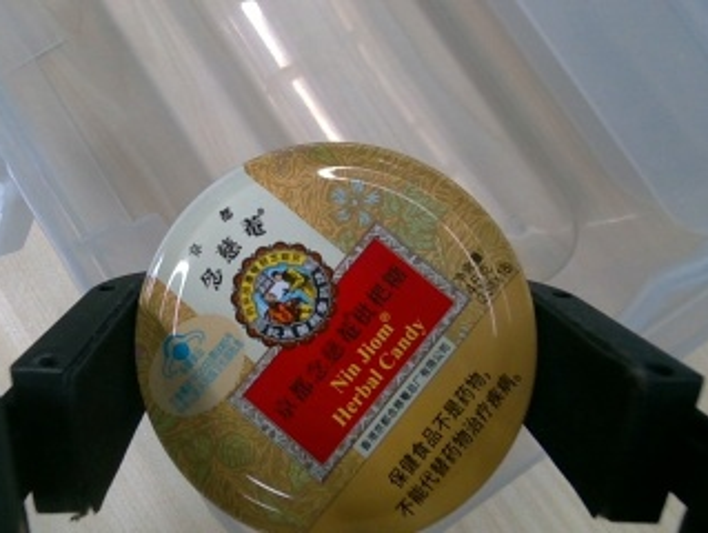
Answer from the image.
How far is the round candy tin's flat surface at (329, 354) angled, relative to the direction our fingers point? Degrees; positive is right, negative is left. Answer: -2
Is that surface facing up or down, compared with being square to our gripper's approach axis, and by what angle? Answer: 23° up.
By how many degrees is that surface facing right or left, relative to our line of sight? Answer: 5° right.
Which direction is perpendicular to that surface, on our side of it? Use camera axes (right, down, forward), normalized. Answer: x=0.13, y=-0.10, z=-0.99
